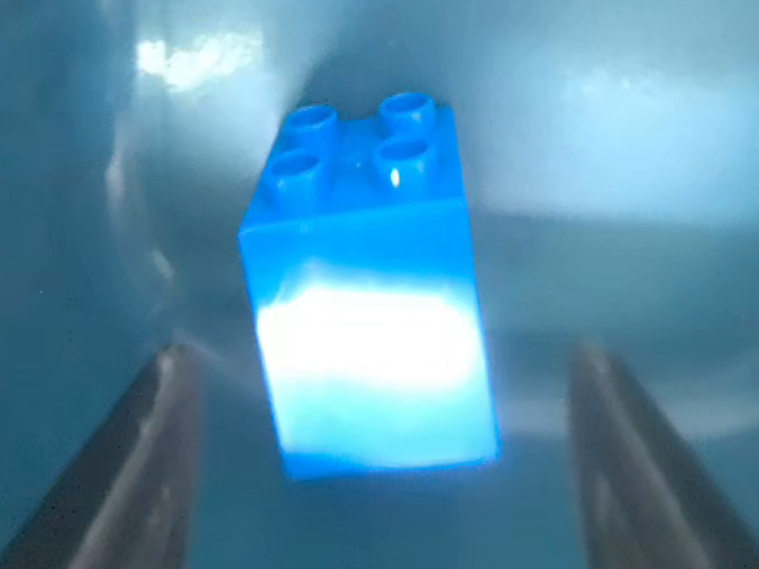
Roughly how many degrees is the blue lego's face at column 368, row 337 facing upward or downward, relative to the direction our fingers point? Up by 16 degrees.
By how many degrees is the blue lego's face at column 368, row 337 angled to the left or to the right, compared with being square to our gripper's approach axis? Left by 3 degrees.
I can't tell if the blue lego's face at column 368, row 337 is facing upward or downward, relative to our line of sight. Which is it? Down.
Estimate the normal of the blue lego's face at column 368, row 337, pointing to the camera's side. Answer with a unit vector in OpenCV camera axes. x=-0.05, y=0.54, z=-0.84
